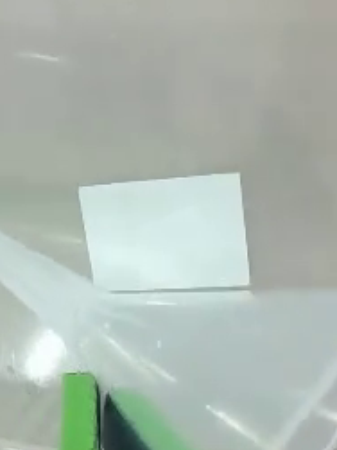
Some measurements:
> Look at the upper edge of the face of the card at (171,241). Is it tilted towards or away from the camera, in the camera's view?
Towards
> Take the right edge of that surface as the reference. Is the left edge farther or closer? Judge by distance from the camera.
Farther
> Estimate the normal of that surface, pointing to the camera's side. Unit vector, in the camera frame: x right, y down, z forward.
[-0.20, 0.28, -0.94]
